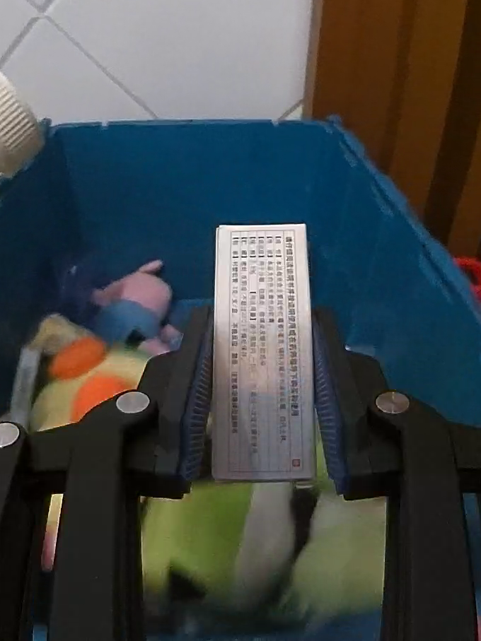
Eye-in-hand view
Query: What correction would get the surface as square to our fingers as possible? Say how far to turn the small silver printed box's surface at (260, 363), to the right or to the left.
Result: turn it 4° right
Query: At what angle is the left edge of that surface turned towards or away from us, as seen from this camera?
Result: 3° away
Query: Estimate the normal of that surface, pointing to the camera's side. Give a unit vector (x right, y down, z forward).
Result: [-0.09, -0.23, -0.97]
